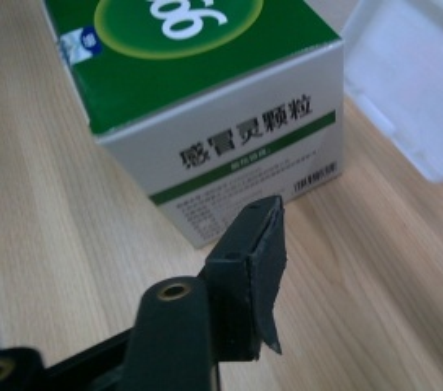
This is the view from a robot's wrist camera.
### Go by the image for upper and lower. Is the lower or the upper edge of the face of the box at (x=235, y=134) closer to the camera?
the upper edge

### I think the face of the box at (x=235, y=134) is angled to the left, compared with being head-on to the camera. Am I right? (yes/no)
no

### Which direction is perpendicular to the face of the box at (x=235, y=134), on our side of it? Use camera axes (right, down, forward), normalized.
(0.37, 0.72, -0.58)

